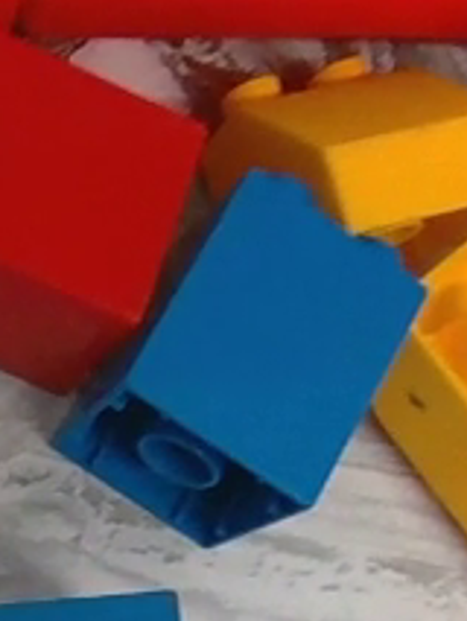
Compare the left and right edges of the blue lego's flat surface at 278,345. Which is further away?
Right
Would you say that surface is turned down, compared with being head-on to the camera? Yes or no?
No
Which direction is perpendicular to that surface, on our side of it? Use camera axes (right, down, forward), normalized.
(0.44, -0.35, -0.83)
